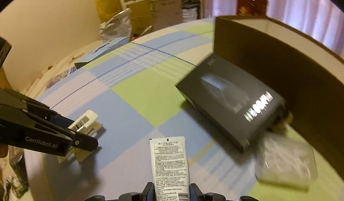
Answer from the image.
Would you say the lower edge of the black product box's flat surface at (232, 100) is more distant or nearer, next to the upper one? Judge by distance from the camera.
Nearer

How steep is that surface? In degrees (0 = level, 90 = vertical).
27°

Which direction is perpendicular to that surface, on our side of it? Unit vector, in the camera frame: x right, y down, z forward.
(-0.45, -0.50, -0.74)

